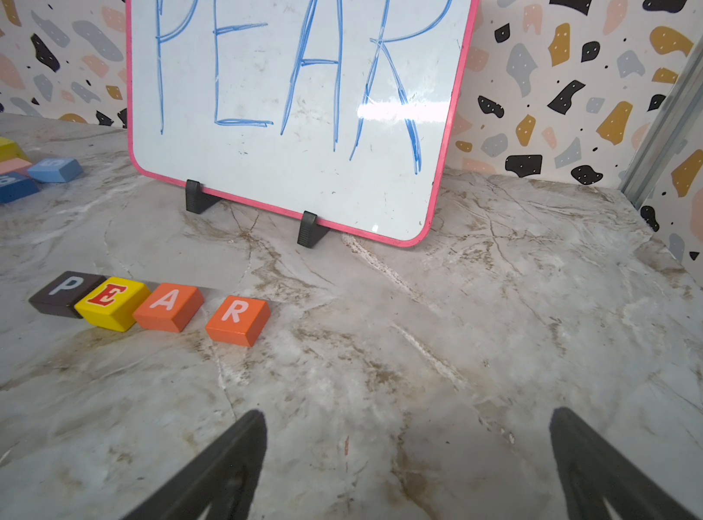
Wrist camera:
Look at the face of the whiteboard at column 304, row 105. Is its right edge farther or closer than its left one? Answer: closer
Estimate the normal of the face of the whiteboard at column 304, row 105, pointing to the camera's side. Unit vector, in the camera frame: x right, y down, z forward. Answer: x=-0.41, y=0.18, z=-0.89
